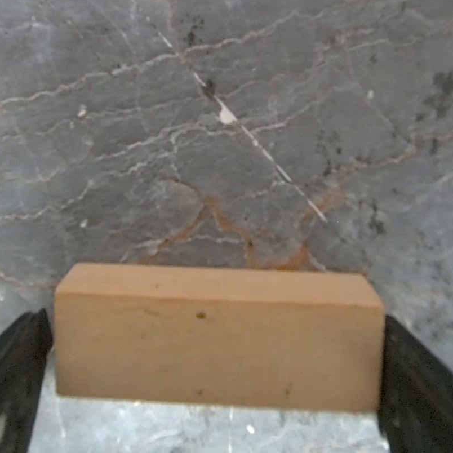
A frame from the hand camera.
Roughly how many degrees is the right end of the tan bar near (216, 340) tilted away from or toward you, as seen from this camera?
0°.
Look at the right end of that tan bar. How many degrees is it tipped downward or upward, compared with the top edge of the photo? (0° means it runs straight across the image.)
3° downward.
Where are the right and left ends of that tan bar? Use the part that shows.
(390, 347) and (47, 332)
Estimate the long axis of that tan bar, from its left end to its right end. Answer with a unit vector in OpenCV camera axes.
x=1.00, y=0.03, z=0.01
